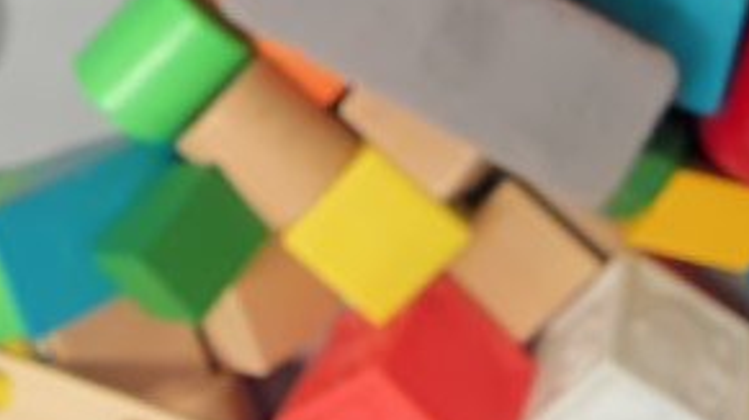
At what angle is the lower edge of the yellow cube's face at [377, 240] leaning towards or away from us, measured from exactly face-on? 21° away from us.
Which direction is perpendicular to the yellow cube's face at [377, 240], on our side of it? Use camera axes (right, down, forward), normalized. [-0.10, 0.34, -0.94]
